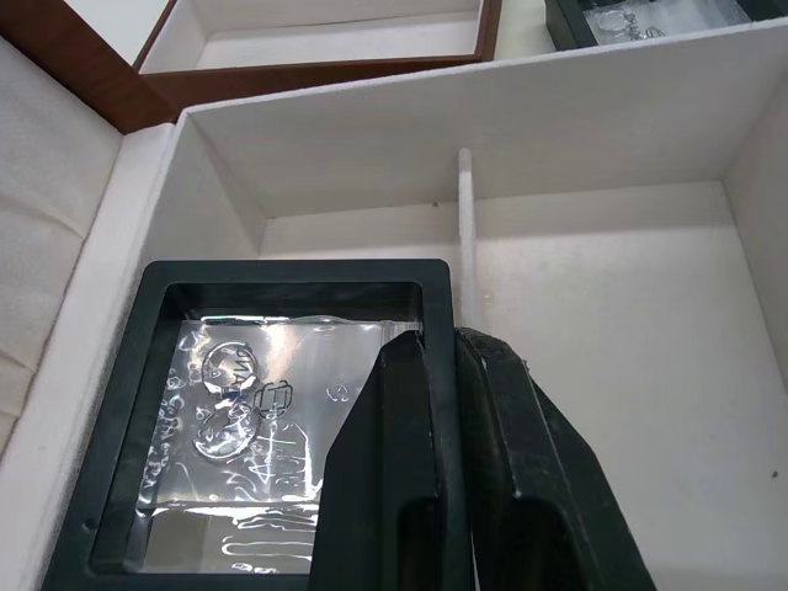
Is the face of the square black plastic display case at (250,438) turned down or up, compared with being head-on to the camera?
Up
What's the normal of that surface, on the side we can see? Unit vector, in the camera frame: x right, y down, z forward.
x=0.00, y=-0.48, z=-0.88
